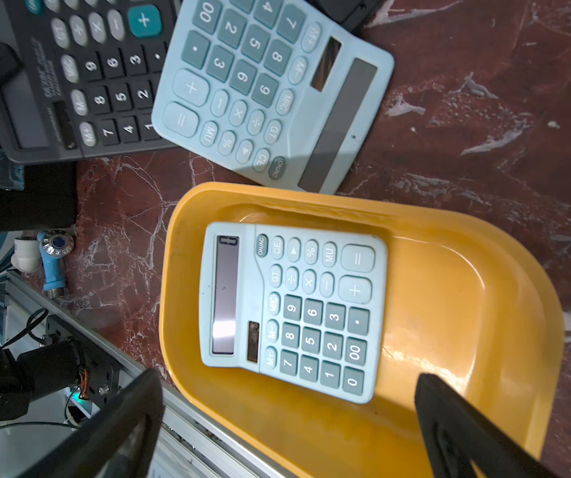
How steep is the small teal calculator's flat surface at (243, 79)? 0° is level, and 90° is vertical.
44 deg

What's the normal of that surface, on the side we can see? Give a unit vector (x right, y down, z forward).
[0.20, 0.37, -0.91]

